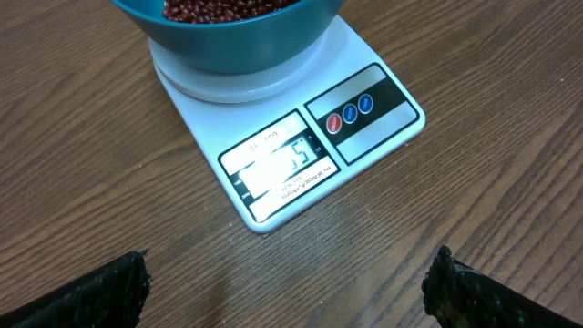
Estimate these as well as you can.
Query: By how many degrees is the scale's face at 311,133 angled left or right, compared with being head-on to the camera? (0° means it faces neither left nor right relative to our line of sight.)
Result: 4 degrees right
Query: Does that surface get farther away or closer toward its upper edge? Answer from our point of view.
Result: farther away
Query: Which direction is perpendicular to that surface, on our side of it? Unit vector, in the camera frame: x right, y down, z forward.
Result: [0.00, -0.28, -0.96]
